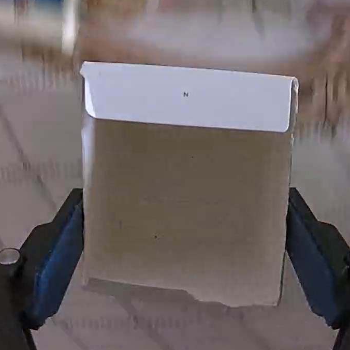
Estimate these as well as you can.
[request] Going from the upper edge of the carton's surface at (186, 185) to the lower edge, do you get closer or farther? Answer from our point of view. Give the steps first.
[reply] Normal (right, down, forward): (-0.08, 0.16, -0.98)
Result: farther
